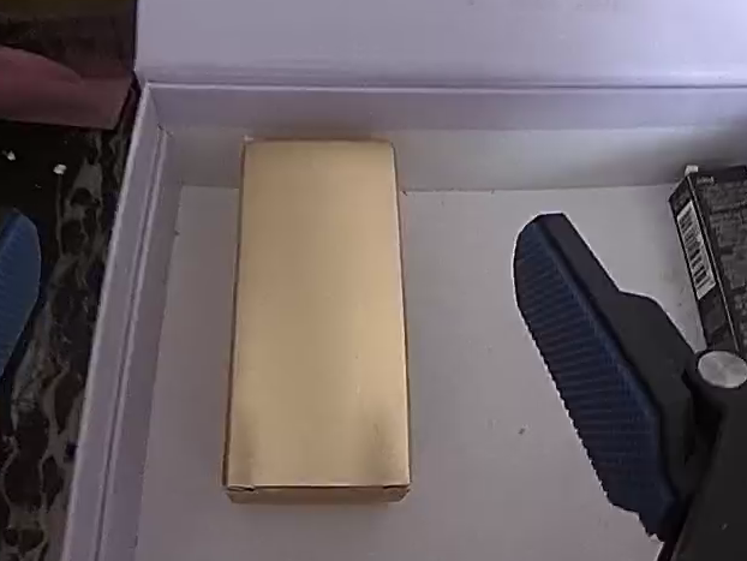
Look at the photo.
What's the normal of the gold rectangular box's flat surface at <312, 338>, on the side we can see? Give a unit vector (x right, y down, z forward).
x=0.10, y=-0.37, z=-0.92

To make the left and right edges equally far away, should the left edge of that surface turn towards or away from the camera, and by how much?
Turn it away from the camera by 2°

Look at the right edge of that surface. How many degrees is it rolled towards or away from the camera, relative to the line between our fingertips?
Towards by 2°

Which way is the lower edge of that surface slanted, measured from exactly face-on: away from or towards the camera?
Towards

